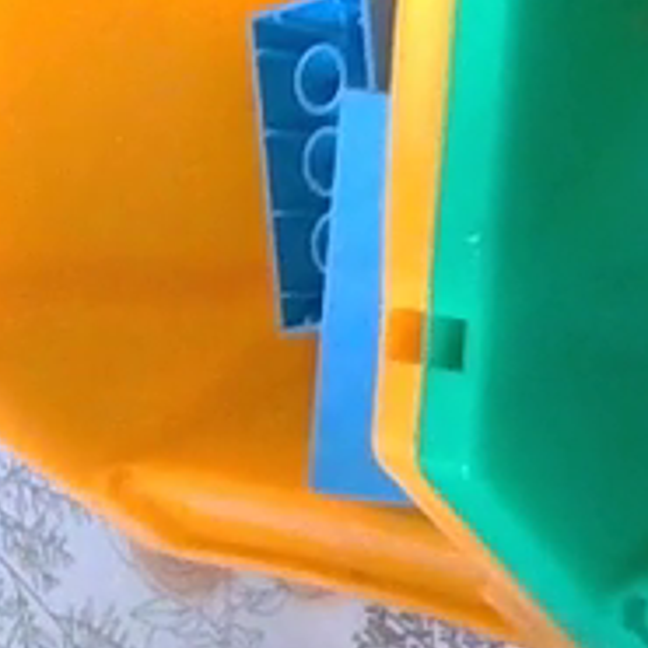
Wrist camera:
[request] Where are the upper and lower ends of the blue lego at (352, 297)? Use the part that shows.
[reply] (367, 91) and (338, 502)
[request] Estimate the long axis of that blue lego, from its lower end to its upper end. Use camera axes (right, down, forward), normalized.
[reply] x=0.06, y=-0.99, z=-0.10
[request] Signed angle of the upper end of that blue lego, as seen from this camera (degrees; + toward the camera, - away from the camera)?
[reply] 4
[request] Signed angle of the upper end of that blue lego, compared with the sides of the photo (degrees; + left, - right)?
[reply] -4
